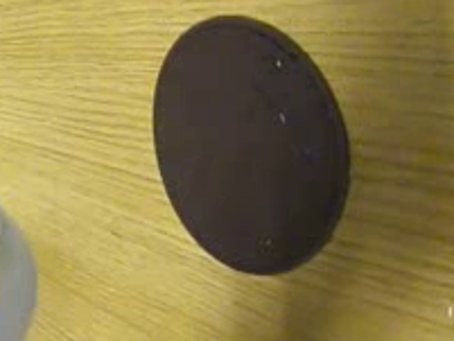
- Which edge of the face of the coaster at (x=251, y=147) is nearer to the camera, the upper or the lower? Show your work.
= Normal (right, down, forward): [-0.66, 0.22, -0.72]
Result: Upper
